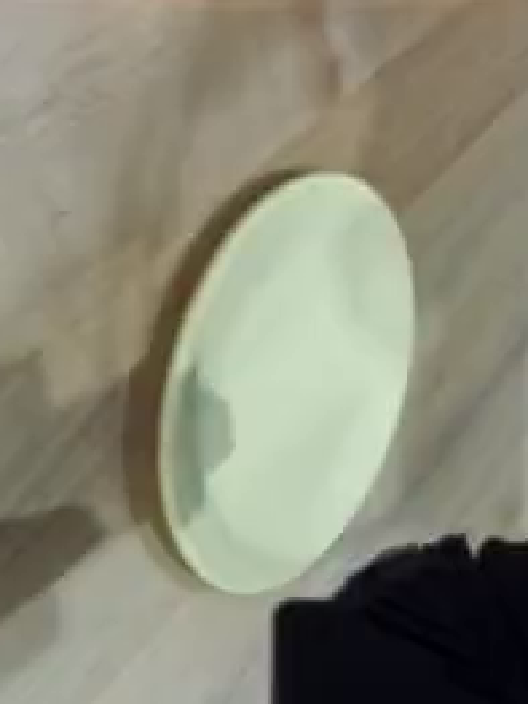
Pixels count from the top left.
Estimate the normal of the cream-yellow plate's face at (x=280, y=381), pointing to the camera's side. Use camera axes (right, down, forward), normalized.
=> x=0.77, y=0.25, z=-0.59
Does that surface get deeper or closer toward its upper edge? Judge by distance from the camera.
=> Closer
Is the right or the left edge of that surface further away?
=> Right
